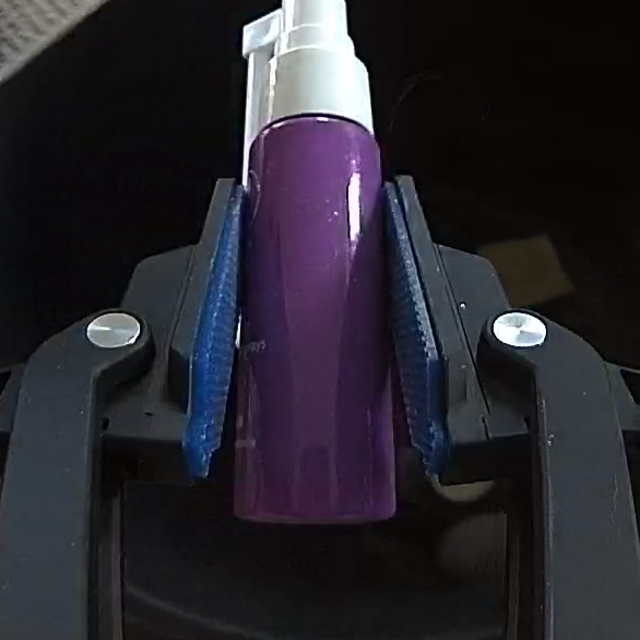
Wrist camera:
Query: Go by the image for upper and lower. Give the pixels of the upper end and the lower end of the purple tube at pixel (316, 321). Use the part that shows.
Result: (314, 116) and (317, 522)
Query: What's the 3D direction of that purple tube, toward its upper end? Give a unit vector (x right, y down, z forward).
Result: x=-0.01, y=-0.97, z=0.22
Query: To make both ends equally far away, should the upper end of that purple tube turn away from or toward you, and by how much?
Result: turn it toward me by 14°
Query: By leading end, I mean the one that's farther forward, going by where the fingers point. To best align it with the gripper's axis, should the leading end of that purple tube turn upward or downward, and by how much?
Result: turn it down by 39°
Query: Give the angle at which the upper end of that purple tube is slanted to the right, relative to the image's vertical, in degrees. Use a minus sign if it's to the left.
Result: -1
